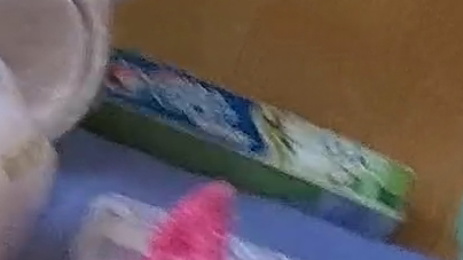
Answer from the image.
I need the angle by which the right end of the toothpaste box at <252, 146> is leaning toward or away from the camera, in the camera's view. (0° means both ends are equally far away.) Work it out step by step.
Ends: right <406, 211>; left <98, 86>
Axis, left to right (right, down, forward): [0.92, 0.39, 0.03]
Result: Away from the camera by 3 deg.

